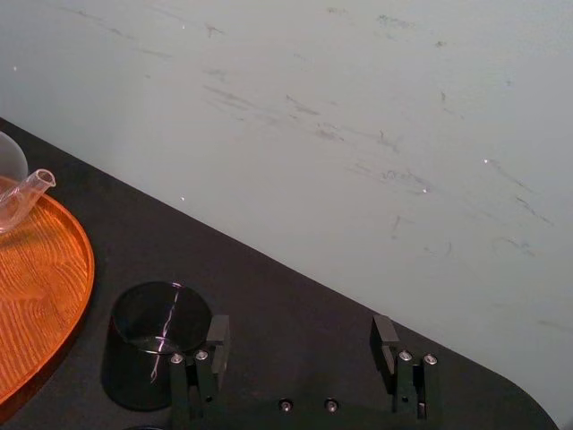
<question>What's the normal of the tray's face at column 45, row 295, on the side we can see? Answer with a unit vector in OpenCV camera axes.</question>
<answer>(0.33, -0.84, -0.43)</answer>
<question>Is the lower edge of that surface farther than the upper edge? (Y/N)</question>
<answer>N</answer>
